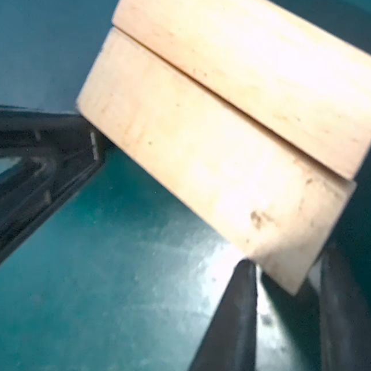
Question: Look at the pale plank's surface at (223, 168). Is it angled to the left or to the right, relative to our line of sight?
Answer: left

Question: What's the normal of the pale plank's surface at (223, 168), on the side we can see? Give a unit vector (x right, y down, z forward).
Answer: (-0.51, 0.15, -0.85)

